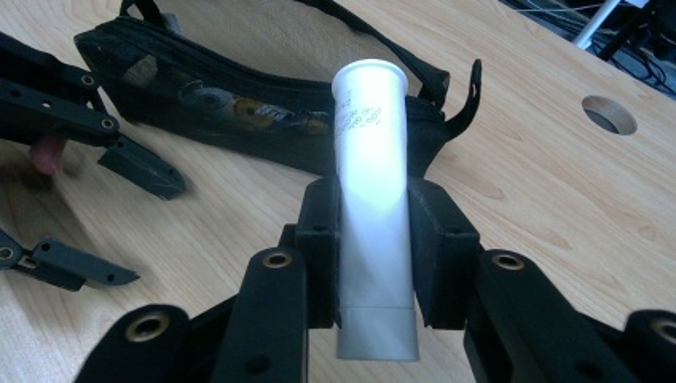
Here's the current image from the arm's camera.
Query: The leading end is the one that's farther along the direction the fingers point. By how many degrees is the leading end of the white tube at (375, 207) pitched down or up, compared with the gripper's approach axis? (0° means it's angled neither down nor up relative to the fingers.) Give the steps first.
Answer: Ends: upper (372, 60); lower (376, 359)
Axis, lower to upper (right, down, forward): x=0.03, y=-0.93, z=0.37
Fingers: x=-0.01, y=-0.31, z=0.95
Result: 50° up
